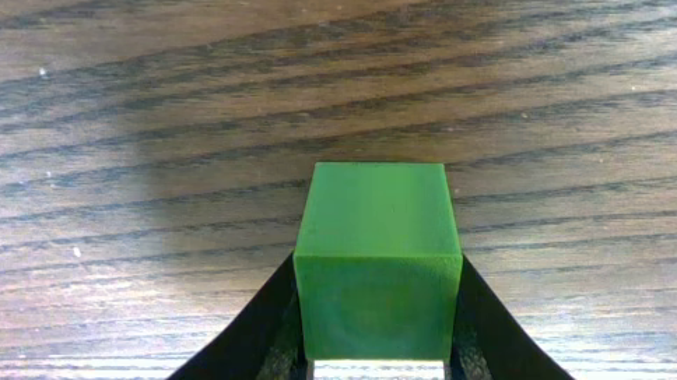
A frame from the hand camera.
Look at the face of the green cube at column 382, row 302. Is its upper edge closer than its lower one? Yes.
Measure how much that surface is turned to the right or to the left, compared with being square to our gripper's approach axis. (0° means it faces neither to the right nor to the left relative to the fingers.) 1° right.
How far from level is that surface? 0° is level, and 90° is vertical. 3°.
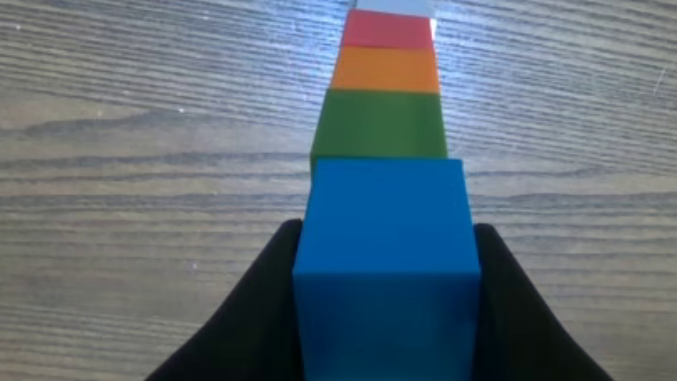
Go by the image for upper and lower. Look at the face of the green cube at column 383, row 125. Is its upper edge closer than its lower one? No.
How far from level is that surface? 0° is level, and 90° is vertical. 83°.
